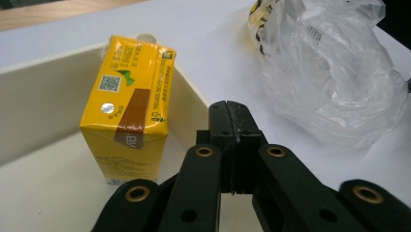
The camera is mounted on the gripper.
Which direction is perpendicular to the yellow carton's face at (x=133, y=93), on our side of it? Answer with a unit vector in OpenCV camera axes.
(0.21, -0.48, -0.85)
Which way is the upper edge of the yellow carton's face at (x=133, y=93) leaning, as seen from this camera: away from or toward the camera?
Away from the camera
